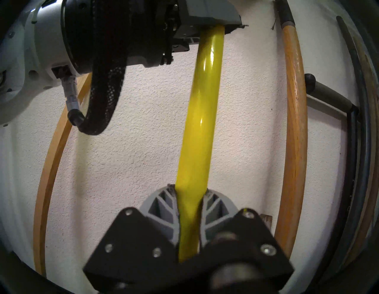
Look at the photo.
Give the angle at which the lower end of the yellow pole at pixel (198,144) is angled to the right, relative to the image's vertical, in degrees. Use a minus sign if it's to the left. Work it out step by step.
Ends: lower (183,261); upper (212,24)
Result: -7

